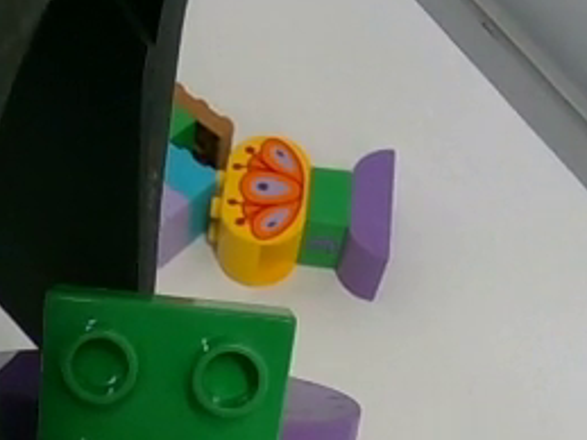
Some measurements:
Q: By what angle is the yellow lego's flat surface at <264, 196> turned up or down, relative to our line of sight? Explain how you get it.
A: Normal (right, down, forward): (0.11, -0.64, -0.76)
Result: up by 42 degrees
